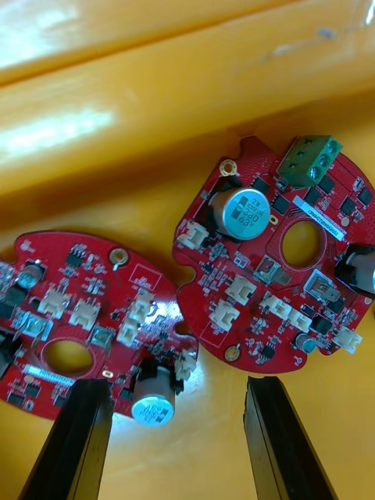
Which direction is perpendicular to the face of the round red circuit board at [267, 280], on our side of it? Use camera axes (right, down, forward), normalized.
(0.23, 0.19, -0.95)
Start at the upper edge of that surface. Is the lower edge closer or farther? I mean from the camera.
farther
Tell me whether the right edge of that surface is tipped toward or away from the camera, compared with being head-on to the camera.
away
